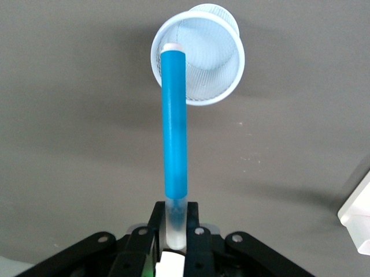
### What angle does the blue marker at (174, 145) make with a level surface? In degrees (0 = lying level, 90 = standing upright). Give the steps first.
Ends: lower (177, 249); upper (172, 42)
Axis, upper to lower (right, down, forward): [0.01, 0.97, 0.25]
Up: [-0.15, 0.57, -0.81]
Result: 20 deg

